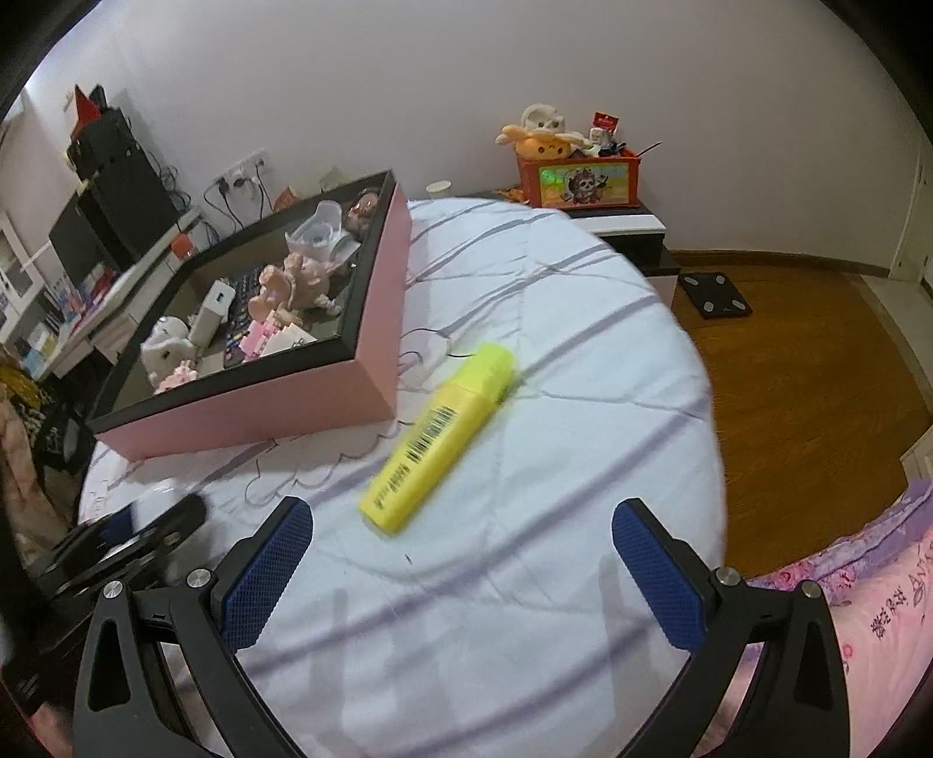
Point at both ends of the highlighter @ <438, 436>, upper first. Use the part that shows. <505, 346> and <371, 525>
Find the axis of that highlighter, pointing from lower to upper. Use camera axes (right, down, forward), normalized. [0.57, -0.75, 0.35]
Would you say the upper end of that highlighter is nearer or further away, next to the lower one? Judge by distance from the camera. further away
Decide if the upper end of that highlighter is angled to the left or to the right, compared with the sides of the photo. to the right
